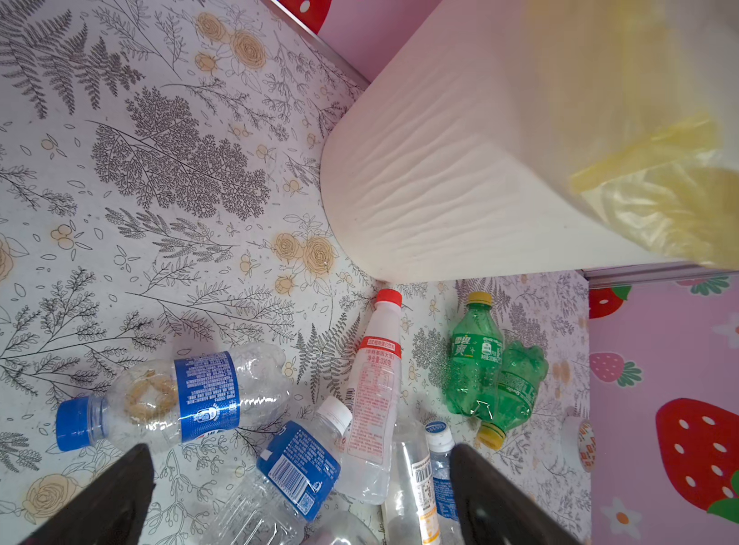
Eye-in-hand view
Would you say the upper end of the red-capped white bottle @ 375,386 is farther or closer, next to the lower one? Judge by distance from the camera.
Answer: Farther.
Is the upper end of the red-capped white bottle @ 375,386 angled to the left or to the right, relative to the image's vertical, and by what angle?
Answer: To the right by 7°.
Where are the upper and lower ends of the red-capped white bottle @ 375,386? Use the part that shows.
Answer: 387,288 and 361,501
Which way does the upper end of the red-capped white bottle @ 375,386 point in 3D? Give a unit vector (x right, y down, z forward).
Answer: [0.13, -0.83, 0.55]
